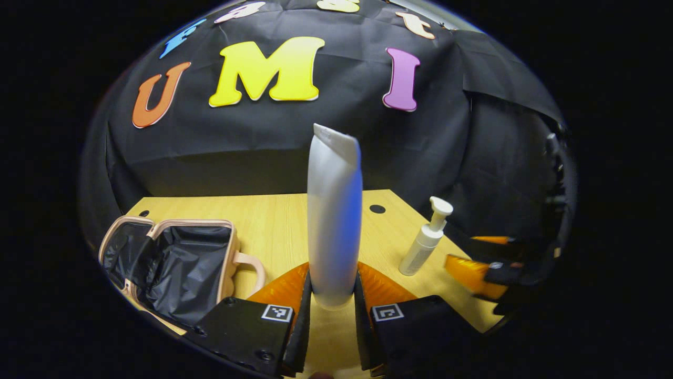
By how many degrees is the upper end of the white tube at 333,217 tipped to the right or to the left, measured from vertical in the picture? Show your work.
Ends: upper 335,123; lower 332,309
Result: 1° to the right
